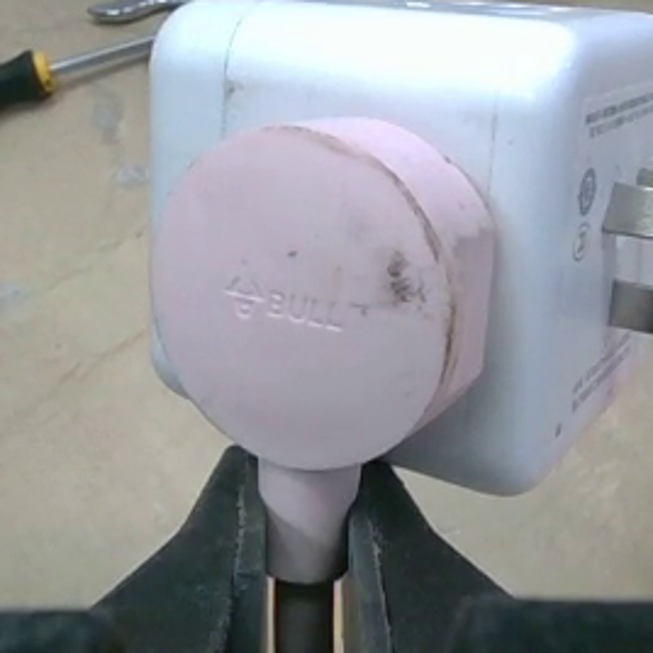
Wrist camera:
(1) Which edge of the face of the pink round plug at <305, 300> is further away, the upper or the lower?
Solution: The lower edge.
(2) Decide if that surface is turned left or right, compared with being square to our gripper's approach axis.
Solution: Left.
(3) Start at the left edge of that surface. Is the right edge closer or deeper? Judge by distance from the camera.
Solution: Closer.
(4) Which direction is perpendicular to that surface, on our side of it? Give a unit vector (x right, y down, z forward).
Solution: [-0.35, 0.21, -0.91]
